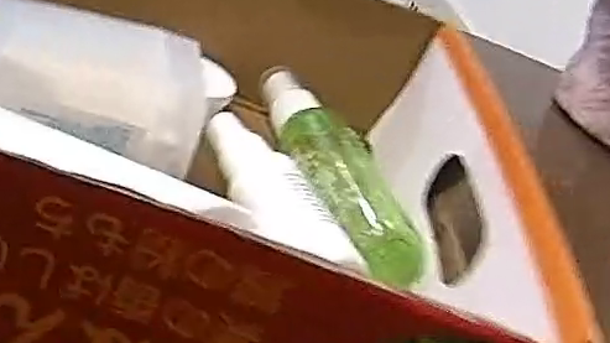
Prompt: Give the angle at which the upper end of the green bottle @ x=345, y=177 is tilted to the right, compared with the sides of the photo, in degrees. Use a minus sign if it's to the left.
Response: -36

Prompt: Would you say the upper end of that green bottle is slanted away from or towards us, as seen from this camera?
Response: away from us

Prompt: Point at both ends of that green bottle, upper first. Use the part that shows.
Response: x=266, y=75 and x=418, y=282

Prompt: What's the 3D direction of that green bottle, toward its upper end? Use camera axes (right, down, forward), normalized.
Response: [-0.40, -0.53, 0.75]

